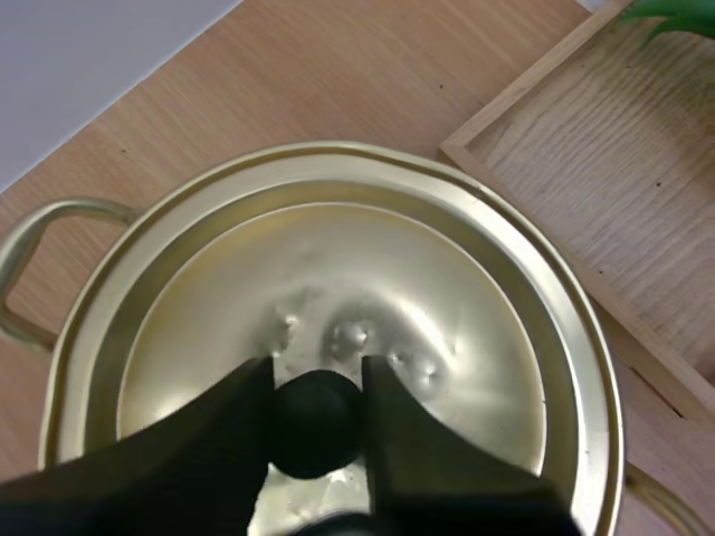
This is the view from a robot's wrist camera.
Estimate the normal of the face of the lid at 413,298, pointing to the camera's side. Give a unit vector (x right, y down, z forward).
(-0.04, -0.15, -0.99)
